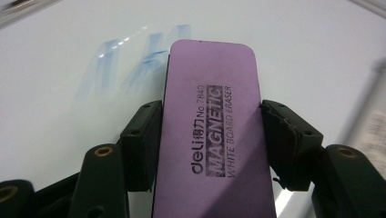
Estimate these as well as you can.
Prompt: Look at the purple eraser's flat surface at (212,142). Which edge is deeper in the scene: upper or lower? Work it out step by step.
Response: Normal (right, down, forward): x=0.06, y=-0.41, z=-0.91
Result: the upper edge

